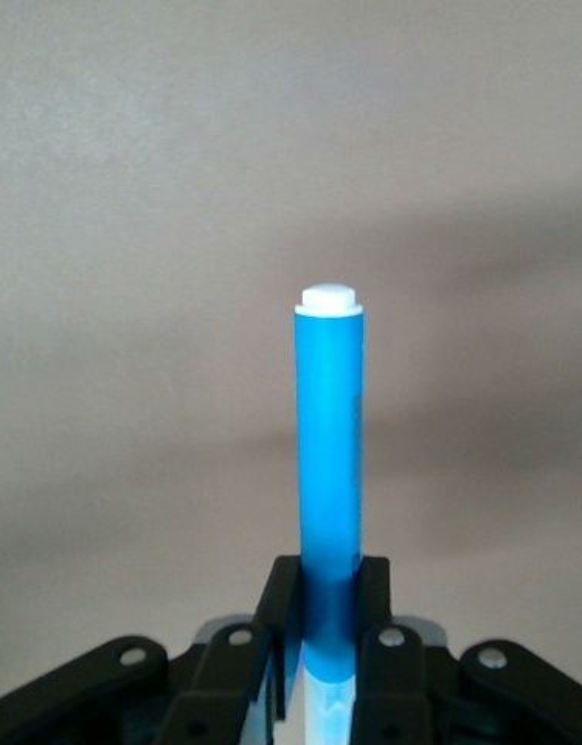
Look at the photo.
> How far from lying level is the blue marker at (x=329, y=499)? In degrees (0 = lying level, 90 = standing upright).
2°
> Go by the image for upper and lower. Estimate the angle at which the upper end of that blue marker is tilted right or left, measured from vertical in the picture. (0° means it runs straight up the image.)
1° left
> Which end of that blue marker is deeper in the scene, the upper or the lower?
the lower end
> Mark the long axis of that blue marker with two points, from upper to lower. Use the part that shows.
(x=325, y=284) and (x=333, y=744)
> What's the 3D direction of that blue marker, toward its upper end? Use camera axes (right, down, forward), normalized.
x=-0.03, y=-0.96, z=-0.28
